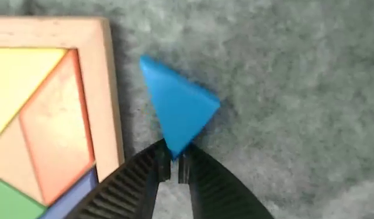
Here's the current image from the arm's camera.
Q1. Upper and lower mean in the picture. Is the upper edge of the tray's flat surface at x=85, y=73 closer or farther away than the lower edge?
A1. closer

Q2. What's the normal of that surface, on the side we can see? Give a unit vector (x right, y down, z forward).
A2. x=-0.04, y=0.41, z=-0.91

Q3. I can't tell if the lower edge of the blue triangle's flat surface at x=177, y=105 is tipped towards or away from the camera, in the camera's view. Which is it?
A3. away

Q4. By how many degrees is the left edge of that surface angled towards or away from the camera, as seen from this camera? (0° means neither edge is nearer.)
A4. away by 7 deg

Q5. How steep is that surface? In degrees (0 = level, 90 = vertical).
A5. 2 deg

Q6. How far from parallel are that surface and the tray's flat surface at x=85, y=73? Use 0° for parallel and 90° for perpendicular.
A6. 2 deg

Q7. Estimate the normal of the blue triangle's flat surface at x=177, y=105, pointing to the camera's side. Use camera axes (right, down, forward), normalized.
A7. x=-0.08, y=0.41, z=-0.91

